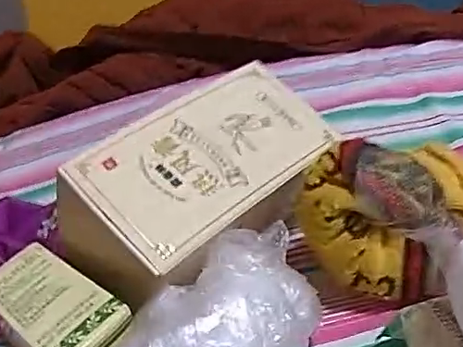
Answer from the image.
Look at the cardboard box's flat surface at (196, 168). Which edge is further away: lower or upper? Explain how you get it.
Normal (right, down, forward): (0.23, -0.62, -0.75)
Result: Upper
